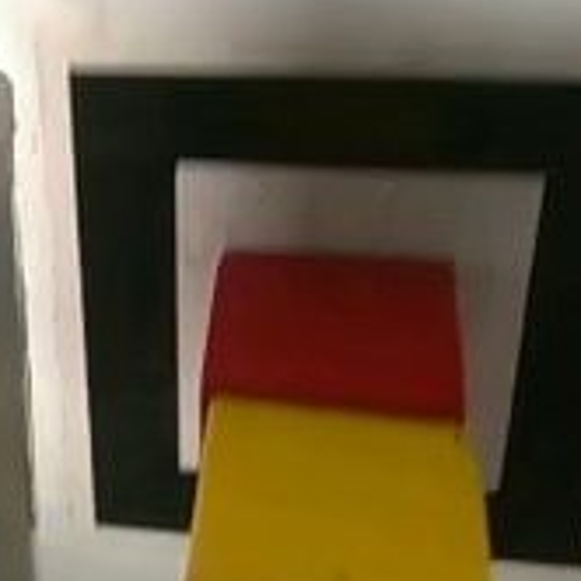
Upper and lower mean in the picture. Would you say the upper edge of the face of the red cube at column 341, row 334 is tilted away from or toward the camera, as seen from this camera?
away

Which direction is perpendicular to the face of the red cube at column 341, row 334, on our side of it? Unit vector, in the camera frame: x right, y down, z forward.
x=0.06, y=-0.81, z=-0.58

